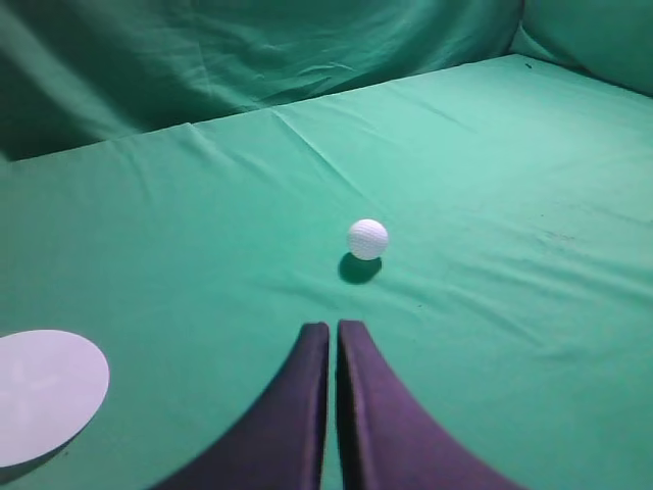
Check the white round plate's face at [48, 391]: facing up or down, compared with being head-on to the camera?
up
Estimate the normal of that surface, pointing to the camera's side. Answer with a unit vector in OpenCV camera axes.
[0.08, -0.79, -0.61]
